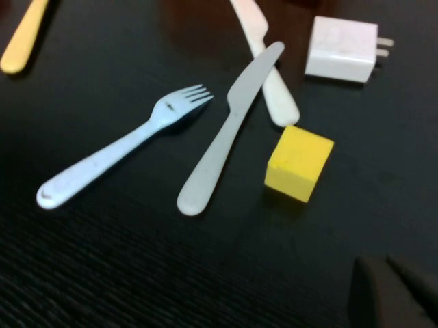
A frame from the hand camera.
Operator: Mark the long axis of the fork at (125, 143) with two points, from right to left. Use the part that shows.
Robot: (205, 85) and (39, 205)
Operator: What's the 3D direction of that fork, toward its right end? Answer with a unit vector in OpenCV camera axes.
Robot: (0.76, -0.60, 0.25)
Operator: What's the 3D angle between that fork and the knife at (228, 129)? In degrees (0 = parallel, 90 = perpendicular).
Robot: 27°.
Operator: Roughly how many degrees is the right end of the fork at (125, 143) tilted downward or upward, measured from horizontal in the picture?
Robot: Upward by 36°.
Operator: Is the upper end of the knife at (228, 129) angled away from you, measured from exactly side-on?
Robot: Yes.
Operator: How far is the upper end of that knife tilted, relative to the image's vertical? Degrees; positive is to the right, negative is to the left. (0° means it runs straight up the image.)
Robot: 25
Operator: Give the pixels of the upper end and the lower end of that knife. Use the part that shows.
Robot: (271, 38) and (187, 215)
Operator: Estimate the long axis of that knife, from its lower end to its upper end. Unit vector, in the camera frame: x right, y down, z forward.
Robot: (0.38, -0.82, 0.42)
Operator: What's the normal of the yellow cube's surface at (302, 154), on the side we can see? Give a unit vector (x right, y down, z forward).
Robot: (-0.04, -0.41, -0.91)
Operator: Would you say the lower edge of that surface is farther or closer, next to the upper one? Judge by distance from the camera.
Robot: Closer.
